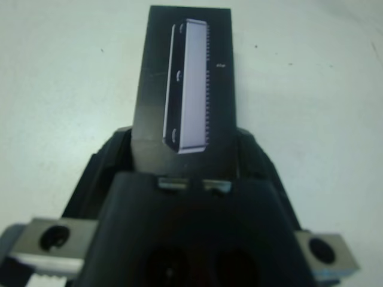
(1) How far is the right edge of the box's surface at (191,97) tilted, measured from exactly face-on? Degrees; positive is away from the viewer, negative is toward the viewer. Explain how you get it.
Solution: Normal (right, down, forward): [0.06, -0.29, -0.96]
Result: 4
